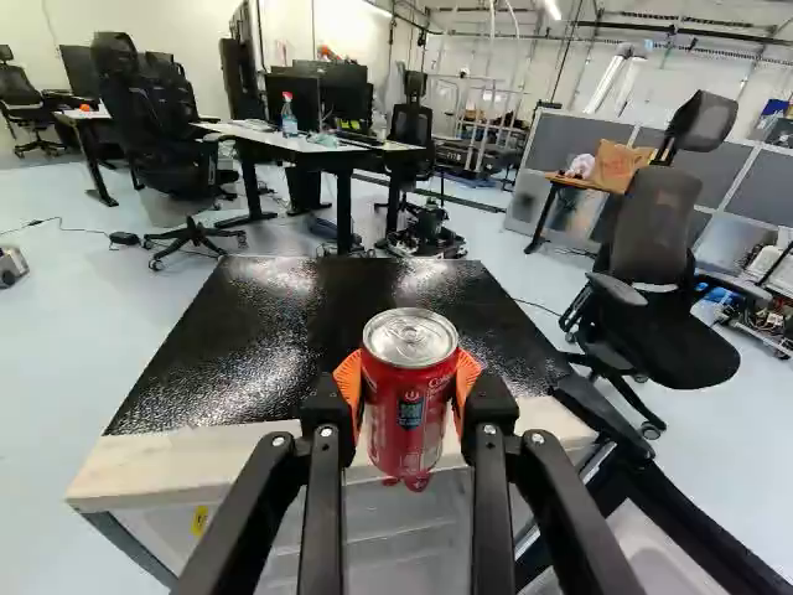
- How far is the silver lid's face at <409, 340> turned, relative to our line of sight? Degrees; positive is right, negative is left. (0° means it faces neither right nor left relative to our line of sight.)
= 3
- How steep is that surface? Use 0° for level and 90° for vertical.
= 8°
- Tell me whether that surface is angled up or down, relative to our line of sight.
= Up
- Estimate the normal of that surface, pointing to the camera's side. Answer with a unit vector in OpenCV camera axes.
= [0.01, -0.80, -0.61]
